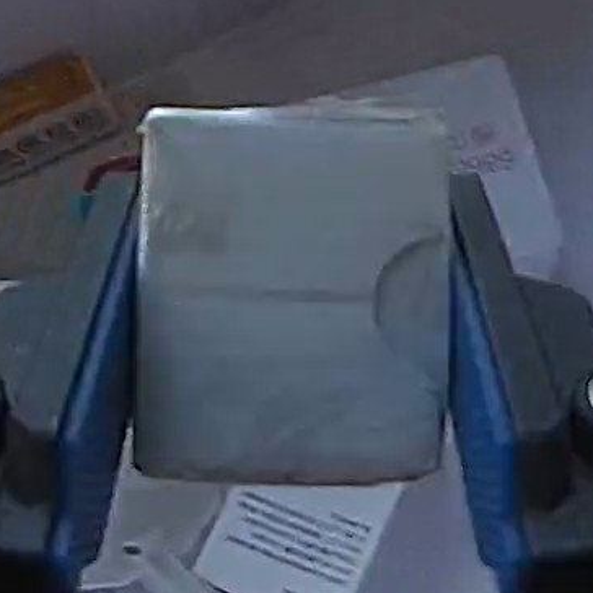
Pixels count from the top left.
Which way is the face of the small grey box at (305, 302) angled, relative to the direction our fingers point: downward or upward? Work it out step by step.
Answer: Normal (right, down, forward): x=0.00, y=-0.01, z=-1.00
Fingers: x=0.00, y=-0.58, z=0.82
Result: upward
